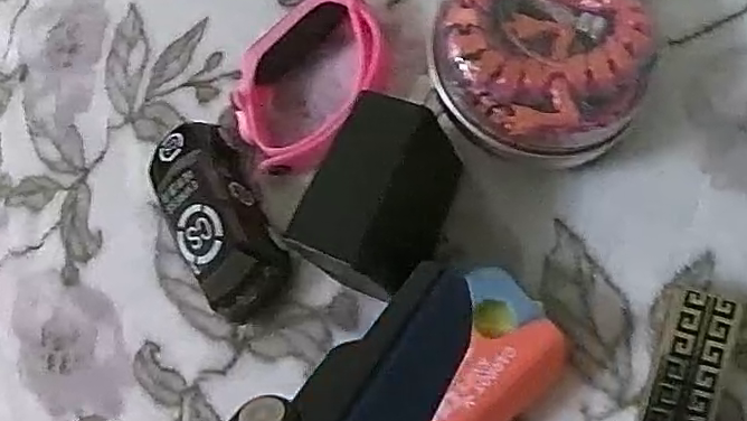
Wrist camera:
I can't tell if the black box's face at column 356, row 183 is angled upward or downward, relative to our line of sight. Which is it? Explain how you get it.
Normal (right, down, forward): [-0.35, -0.41, -0.84]
Result: up
